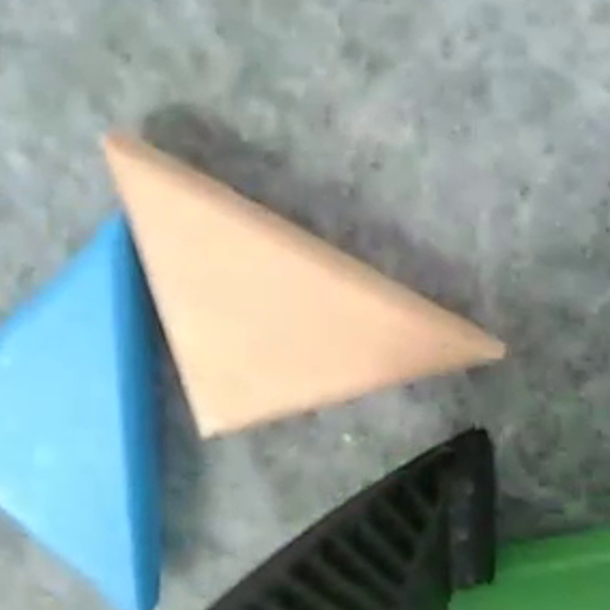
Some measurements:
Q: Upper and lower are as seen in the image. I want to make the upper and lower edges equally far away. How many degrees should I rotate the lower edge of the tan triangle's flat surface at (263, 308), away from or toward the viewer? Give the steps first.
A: Normal (right, down, forward): x=-0.17, y=0.19, z=-0.97
Result: turn it 11 degrees toward the viewer
